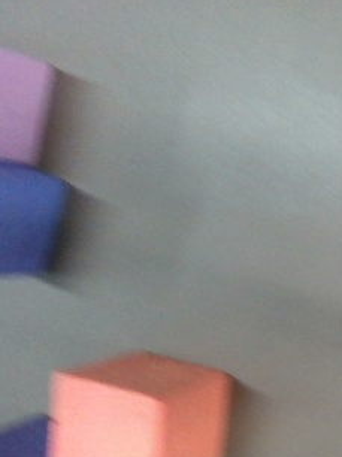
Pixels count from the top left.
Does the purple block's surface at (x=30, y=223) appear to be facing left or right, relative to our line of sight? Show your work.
Normal (right, down, forward): [0.76, 0.36, -0.55]
Result: right
